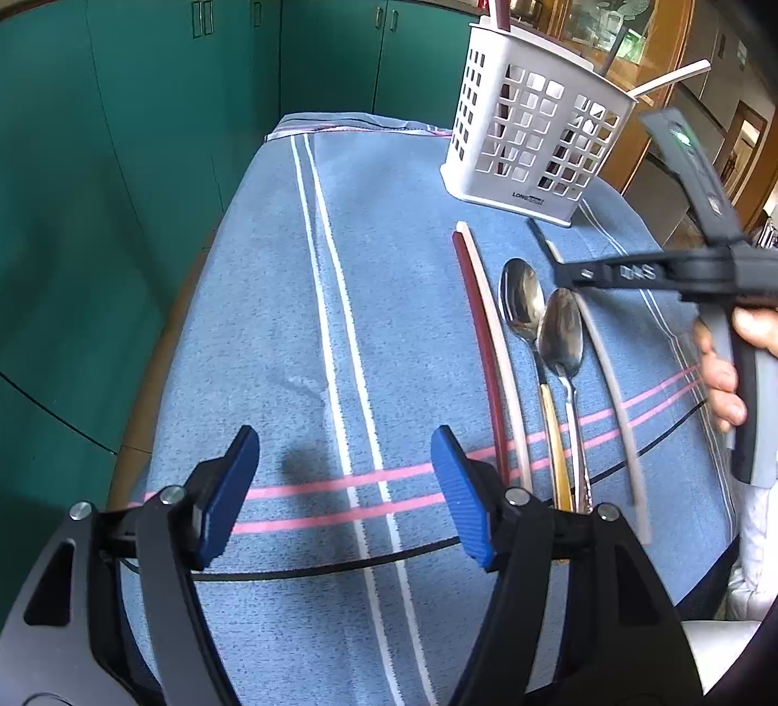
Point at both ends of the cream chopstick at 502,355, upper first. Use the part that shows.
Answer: 461,220 and 526,493
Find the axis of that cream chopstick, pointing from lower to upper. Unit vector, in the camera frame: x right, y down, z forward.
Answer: (-0.04, -0.85, 0.52)
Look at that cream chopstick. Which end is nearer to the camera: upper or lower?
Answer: Lower
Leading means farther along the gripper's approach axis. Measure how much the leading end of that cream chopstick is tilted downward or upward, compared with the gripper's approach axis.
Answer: 42° up
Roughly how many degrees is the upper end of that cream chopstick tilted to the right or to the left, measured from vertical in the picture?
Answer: 13° left
